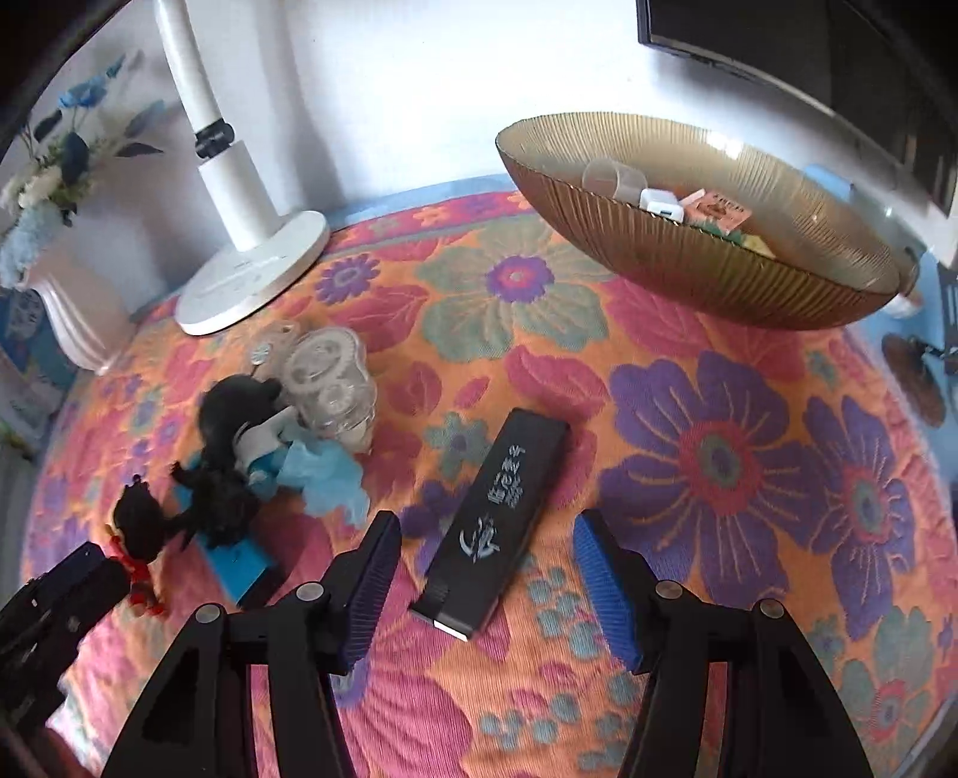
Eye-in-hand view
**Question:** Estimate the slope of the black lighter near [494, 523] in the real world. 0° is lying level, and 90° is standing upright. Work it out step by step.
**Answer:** Ends: upper [541, 412]; lower [444, 631]
Axis, lower to upper (right, down, forward): x=0.41, y=-0.76, z=0.51
Up: x=-0.12, y=-0.61, z=-0.78
Result: 1°

